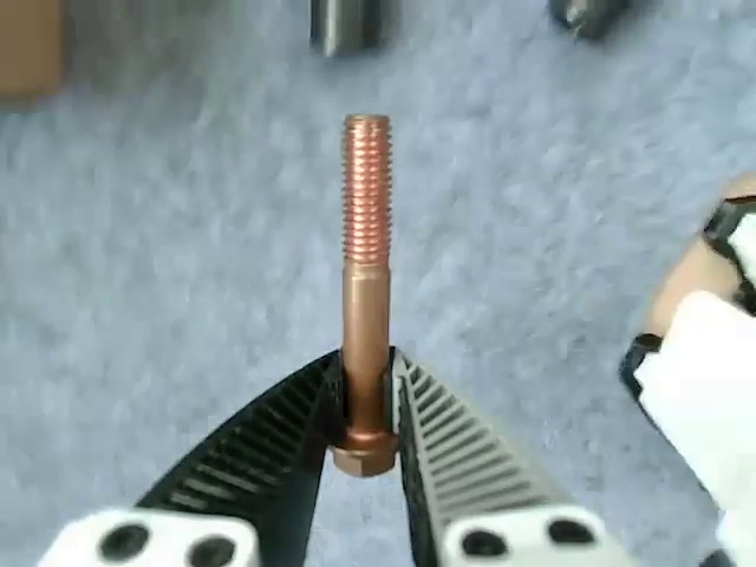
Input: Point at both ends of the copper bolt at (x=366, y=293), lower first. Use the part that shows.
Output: (x=364, y=475) and (x=367, y=115)
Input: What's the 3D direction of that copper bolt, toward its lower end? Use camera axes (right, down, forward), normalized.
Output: [-0.01, 0.97, 0.23]
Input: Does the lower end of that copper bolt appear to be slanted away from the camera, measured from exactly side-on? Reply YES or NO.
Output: YES
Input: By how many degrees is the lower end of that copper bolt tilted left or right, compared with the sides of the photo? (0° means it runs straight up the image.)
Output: 0 degrees
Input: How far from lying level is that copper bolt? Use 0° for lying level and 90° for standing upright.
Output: 10 degrees
